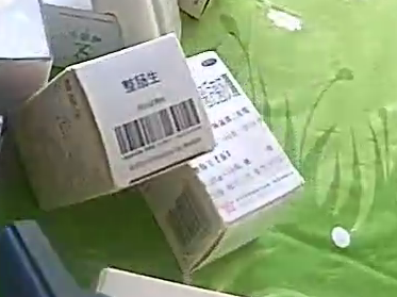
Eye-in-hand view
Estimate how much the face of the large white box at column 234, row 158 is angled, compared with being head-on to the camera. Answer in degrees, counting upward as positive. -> 35
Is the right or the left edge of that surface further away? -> right
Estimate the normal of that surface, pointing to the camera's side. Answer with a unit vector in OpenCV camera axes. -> (0.34, -0.55, -0.77)
